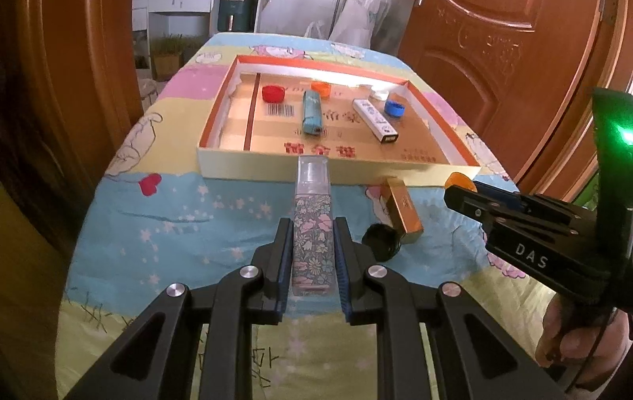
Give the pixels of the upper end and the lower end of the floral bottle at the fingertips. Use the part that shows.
(312, 155) and (315, 299)
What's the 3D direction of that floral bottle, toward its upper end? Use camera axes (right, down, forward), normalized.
[-0.03, -0.83, 0.56]
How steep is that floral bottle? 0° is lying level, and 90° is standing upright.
4 deg.
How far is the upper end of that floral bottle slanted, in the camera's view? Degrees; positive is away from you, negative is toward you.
31
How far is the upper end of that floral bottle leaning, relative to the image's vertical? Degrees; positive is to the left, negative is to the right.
1
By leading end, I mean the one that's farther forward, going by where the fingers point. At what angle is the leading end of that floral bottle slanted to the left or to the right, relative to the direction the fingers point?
To the left by 1 deg.
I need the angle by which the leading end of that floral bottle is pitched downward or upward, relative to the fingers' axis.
Upward by 31 deg.
